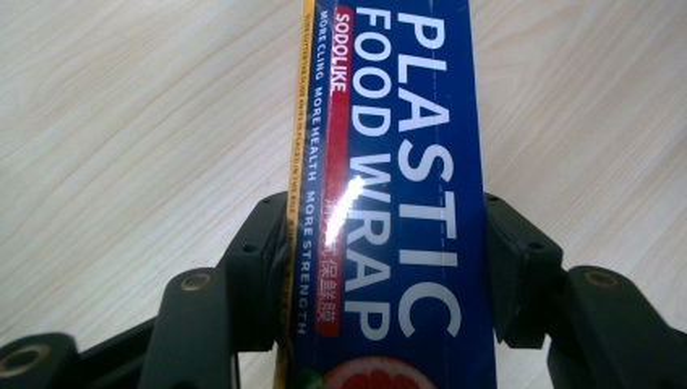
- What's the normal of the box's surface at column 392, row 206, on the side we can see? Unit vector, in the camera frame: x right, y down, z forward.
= [0.10, -0.31, -0.95]
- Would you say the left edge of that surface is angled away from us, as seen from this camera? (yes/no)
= no
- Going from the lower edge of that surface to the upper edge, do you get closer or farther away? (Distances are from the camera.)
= farther away
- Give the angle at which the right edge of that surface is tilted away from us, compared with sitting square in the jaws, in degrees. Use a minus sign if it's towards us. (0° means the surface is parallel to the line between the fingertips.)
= 6
